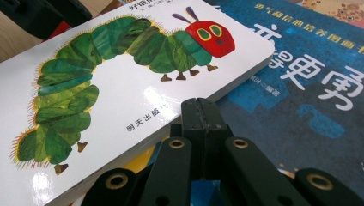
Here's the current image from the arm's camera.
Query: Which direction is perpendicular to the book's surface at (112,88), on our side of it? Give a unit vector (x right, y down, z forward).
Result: [-0.10, -0.51, -0.85]
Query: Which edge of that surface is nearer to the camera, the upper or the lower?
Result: Lower
